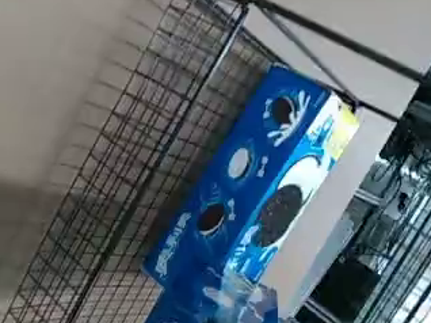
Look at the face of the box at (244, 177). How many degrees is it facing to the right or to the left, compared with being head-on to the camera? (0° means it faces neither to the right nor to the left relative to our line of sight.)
to the left by 28 degrees
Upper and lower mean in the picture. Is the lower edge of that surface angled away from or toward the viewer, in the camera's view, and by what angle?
toward the viewer by 17 degrees
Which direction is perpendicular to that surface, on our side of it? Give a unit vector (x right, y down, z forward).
x=-0.50, y=-0.28, z=-0.82
